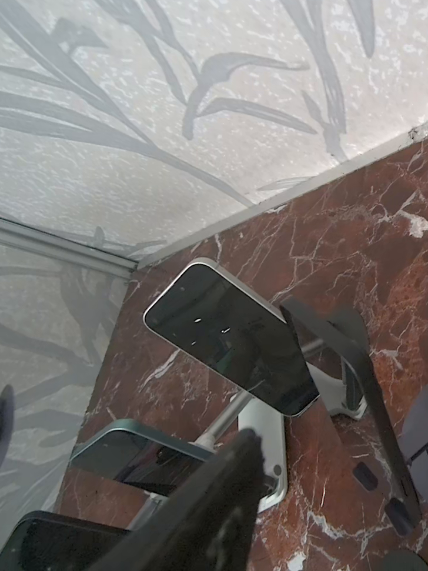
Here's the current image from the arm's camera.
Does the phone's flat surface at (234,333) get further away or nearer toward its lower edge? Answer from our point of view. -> further away
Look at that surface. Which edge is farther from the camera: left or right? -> left
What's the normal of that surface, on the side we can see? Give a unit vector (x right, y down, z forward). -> (-0.29, 0.50, -0.82)
